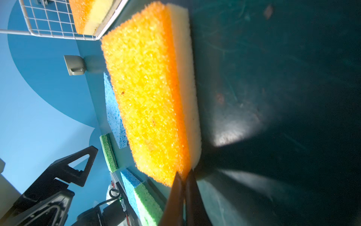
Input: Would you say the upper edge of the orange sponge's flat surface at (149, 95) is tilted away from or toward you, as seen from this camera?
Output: toward
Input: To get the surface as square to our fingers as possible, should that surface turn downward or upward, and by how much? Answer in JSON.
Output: {"turn": "down", "degrees": 7}
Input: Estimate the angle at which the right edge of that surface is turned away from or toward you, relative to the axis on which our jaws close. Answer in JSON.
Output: {"direction": "toward", "degrees": 39}
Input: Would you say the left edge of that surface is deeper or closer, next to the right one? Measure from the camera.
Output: deeper
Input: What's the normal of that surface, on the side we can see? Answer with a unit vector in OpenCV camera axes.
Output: (-0.63, 0.32, -0.71)
